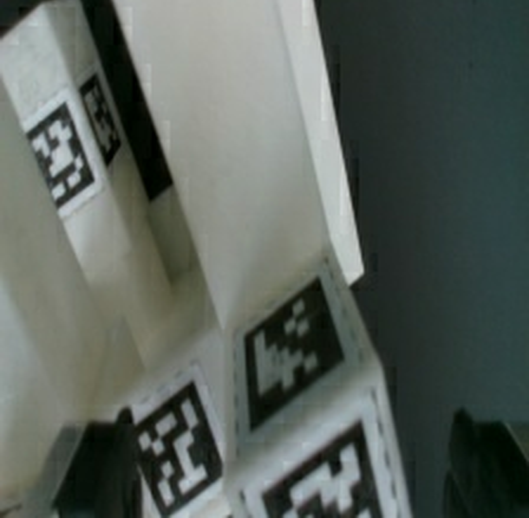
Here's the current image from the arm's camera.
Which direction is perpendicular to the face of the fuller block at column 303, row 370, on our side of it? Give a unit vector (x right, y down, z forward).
x=-0.40, y=-0.78, z=-0.48
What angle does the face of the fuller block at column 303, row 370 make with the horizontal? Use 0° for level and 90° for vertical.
86 degrees
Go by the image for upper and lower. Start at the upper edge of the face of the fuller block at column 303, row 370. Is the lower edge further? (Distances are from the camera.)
nope
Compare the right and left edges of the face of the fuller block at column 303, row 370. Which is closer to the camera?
right
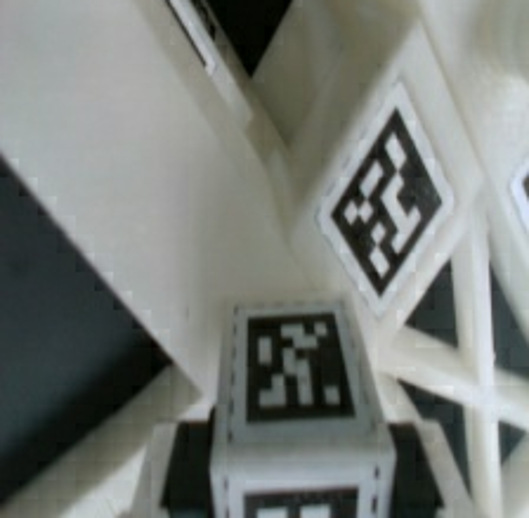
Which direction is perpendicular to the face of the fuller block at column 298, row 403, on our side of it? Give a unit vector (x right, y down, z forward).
x=0.01, y=-0.87, z=-0.49
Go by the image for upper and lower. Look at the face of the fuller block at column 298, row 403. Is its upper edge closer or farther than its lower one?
farther
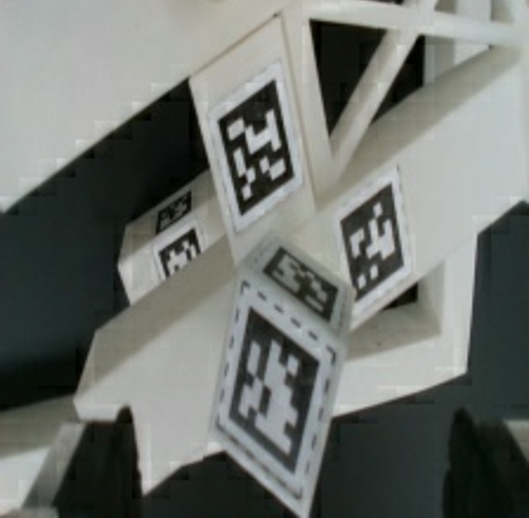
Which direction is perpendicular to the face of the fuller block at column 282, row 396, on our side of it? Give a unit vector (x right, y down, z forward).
x=-0.27, y=0.18, z=-0.95
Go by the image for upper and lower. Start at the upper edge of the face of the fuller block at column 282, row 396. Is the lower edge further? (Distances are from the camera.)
yep
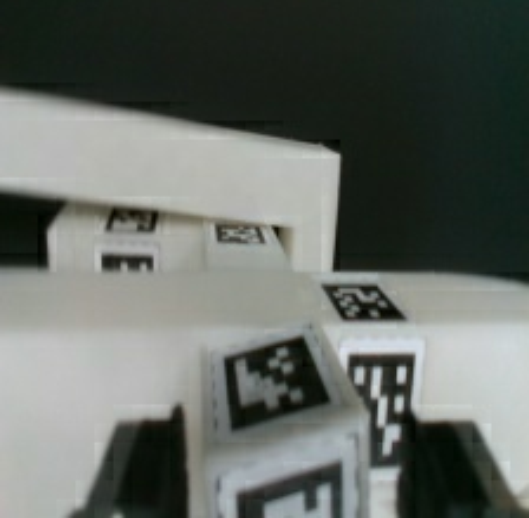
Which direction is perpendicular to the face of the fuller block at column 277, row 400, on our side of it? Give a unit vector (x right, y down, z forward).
x=-0.11, y=-0.96, z=-0.27
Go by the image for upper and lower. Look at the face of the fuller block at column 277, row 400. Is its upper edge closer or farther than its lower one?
farther
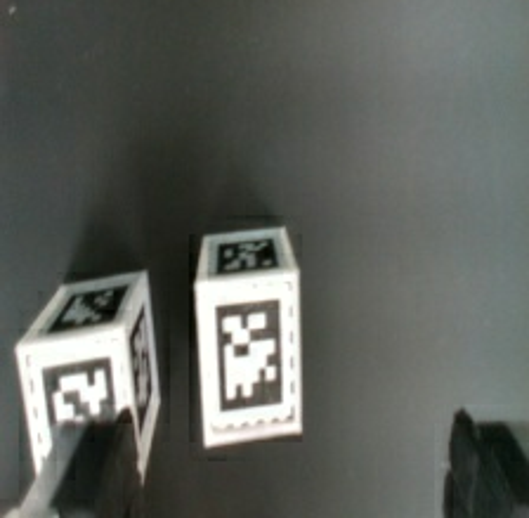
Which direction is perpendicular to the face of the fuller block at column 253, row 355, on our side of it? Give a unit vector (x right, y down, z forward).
x=0.07, y=0.27, z=-0.96
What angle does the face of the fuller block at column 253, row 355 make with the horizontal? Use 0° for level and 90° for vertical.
1 degree
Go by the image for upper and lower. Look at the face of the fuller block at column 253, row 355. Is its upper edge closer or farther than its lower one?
closer
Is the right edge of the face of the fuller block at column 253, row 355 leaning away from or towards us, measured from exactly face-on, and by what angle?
away by 3 degrees
